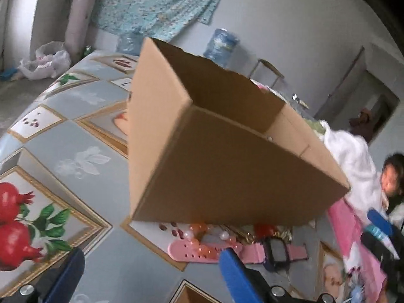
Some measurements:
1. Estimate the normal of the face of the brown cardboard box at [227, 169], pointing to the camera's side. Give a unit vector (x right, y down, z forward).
[0.23, 0.70, -0.68]
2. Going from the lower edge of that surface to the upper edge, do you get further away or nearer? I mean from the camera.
nearer
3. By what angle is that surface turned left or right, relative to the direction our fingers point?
right by 5 degrees
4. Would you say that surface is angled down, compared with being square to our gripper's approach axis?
yes
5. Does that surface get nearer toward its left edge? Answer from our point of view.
yes
